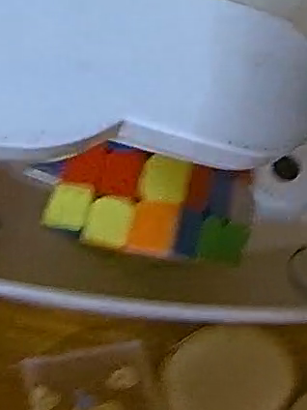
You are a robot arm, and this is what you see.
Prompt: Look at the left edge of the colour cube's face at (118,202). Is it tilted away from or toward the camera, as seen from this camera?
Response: away

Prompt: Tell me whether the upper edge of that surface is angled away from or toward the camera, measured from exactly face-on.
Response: away

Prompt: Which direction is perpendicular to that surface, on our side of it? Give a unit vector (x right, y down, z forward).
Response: x=-0.39, y=-0.25, z=-0.89

